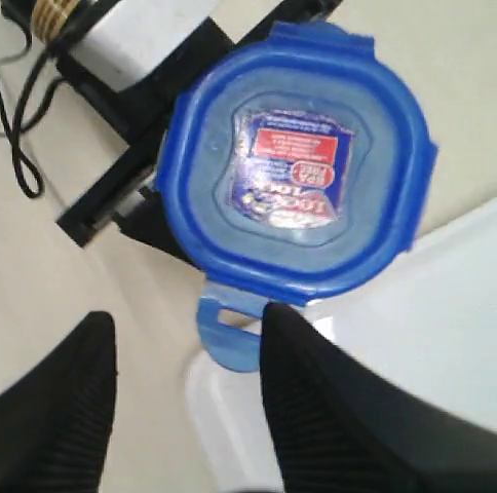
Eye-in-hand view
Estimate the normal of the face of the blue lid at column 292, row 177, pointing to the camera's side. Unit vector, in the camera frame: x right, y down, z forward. x=0.02, y=-0.03, z=-1.00
